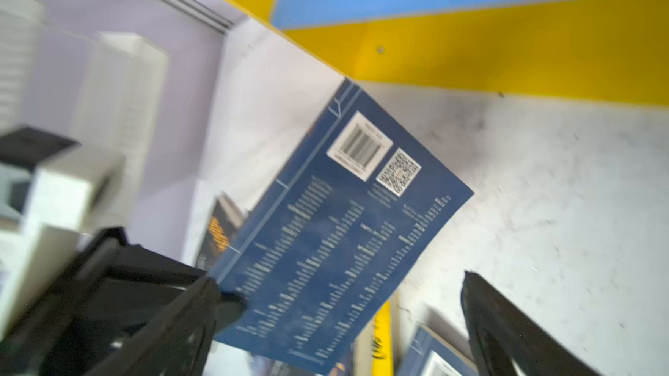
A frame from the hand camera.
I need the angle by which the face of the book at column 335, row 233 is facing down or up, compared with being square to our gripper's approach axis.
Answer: 10 degrees up
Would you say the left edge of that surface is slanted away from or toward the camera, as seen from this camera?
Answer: Toward the camera
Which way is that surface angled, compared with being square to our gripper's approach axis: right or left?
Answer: Right
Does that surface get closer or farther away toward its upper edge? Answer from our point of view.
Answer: Closer
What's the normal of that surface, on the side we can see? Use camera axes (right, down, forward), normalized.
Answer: (0.17, 0.43, -0.89)
